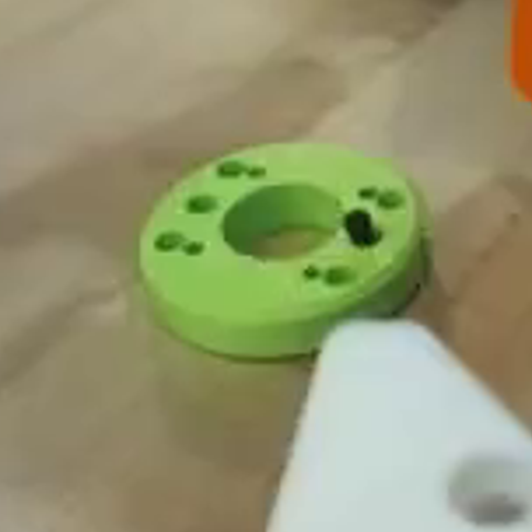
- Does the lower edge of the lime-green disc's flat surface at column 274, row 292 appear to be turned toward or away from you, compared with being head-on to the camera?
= toward
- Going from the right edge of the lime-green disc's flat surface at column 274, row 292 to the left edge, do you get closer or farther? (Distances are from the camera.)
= farther
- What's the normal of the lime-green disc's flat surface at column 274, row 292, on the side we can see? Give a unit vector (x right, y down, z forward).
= x=-0.16, y=-0.74, z=-0.65
